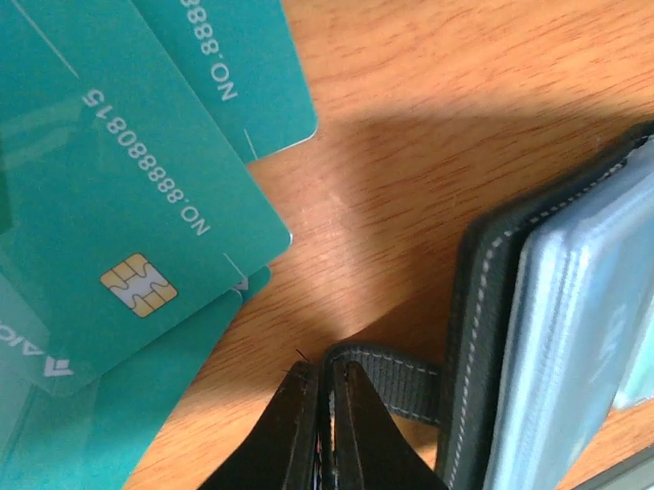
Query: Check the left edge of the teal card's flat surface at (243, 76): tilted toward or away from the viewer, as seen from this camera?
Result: Toward the viewer.
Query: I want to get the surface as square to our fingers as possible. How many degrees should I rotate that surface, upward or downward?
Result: 0°.
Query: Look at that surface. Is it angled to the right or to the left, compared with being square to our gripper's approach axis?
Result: To the right.
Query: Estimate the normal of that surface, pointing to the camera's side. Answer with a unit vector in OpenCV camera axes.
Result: x=0.35, y=0.42, z=-0.84
